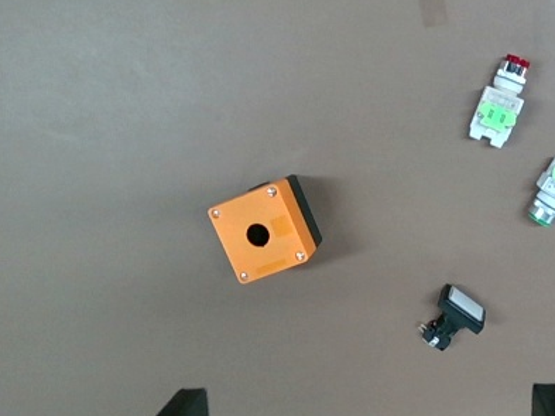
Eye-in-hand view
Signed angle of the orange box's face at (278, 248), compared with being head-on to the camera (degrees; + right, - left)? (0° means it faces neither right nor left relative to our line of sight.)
-17
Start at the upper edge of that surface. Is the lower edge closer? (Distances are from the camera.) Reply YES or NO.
NO
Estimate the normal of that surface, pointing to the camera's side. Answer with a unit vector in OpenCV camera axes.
[-0.28, 0.21, -0.94]
